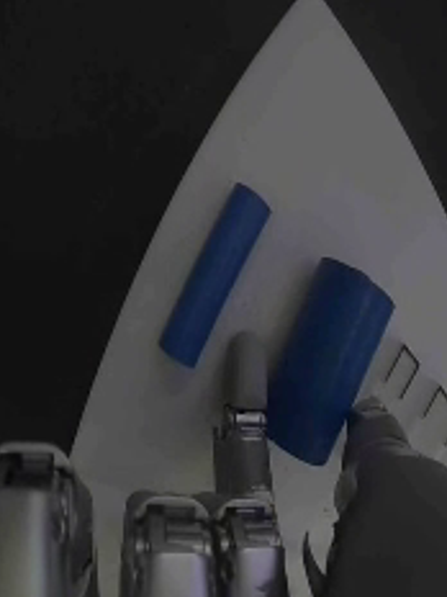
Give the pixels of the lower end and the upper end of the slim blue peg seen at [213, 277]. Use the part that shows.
[174, 361] and [256, 194]
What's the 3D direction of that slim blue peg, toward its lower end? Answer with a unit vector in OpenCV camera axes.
(-0.52, 0.86, -0.02)
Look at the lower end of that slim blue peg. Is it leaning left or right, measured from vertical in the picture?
left
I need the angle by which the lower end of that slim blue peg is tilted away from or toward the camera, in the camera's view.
3 degrees toward
